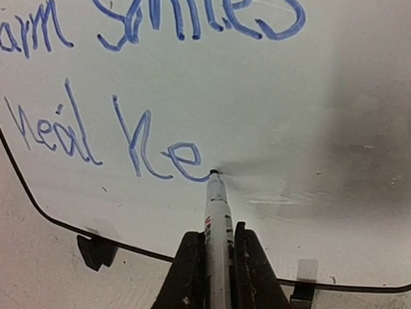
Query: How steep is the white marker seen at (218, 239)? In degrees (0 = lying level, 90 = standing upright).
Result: 47°
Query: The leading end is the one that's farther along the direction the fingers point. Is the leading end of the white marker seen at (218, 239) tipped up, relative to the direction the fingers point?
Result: no
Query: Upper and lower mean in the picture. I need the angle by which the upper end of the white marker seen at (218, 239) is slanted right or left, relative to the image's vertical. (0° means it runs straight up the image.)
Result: left by 2°
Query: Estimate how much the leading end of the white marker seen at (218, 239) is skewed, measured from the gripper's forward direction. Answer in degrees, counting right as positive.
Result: -1
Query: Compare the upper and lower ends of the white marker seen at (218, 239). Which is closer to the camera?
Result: lower
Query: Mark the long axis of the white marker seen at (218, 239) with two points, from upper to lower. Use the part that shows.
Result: (216, 169) and (220, 308)
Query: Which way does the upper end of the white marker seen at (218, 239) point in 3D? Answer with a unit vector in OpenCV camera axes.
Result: (0.02, -0.26, 0.96)
